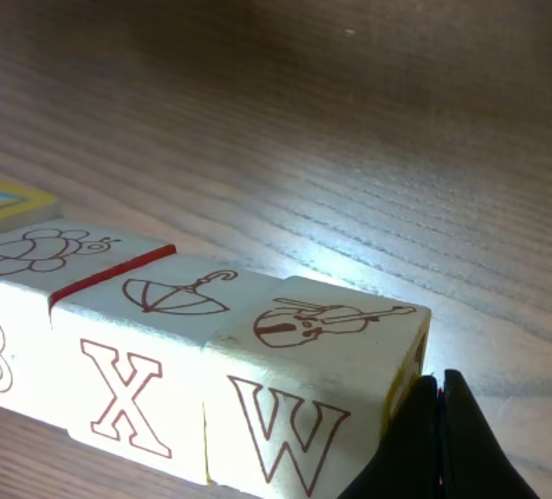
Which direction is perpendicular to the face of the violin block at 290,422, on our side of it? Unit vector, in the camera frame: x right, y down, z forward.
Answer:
x=-0.50, y=0.28, z=-0.82
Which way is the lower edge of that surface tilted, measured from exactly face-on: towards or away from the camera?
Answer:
away
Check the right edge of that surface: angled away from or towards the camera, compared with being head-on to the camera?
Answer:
towards
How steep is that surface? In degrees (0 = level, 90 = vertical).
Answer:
9 degrees
